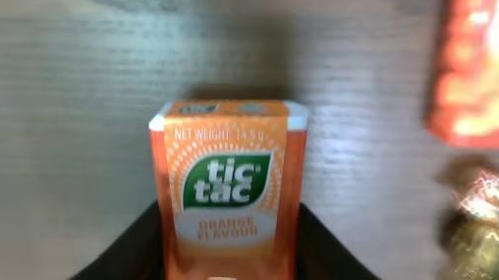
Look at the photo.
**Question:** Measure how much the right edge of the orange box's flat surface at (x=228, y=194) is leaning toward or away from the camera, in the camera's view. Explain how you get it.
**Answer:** Normal (right, down, forward): (0.06, 0.32, -0.94)
Result: 0°

